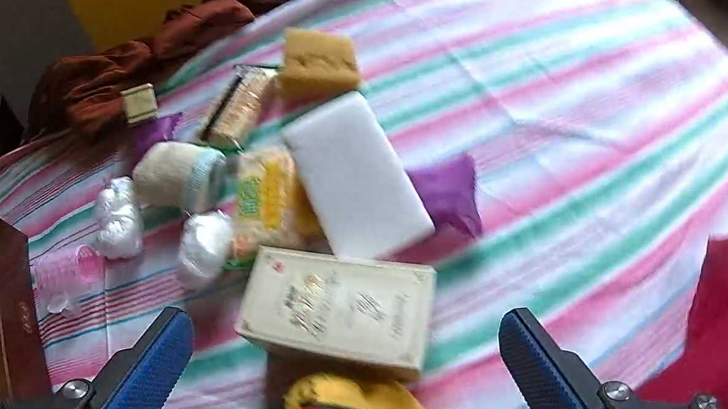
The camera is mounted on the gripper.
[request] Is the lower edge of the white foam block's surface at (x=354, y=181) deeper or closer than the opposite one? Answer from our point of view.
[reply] Closer.
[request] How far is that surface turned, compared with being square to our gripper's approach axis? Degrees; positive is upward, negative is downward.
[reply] 31
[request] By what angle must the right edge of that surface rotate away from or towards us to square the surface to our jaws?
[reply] Turn it 7 degrees away from us.
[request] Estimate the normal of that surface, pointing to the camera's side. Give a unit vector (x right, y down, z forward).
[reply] x=-0.08, y=-0.26, z=-0.96
